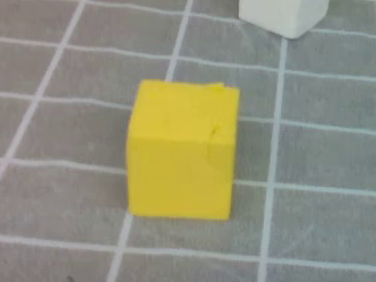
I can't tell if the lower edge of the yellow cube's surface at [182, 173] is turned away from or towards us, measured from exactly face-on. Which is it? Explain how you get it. Normal (right, down, forward): x=-0.09, y=0.61, z=-0.79
Result: Away from us.
